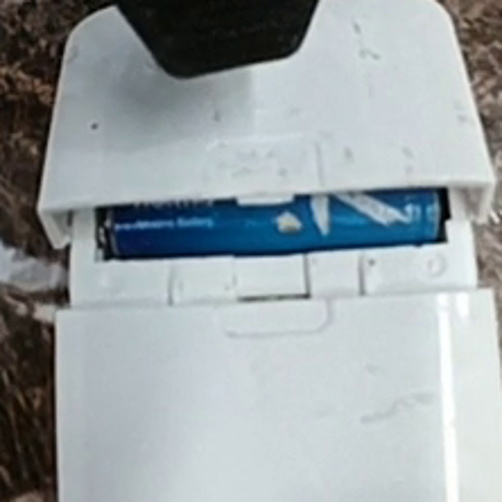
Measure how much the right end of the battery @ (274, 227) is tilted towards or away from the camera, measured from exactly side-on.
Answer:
Towards by 2 degrees.
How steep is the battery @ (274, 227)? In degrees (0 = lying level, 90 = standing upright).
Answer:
0 degrees.
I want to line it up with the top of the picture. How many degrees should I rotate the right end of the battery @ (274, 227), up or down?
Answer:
Turn it down by 3 degrees.
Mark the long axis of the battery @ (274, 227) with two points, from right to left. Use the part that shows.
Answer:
(445, 217) and (102, 235)
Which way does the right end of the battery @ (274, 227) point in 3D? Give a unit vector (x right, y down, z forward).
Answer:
[1.00, -0.05, -0.06]
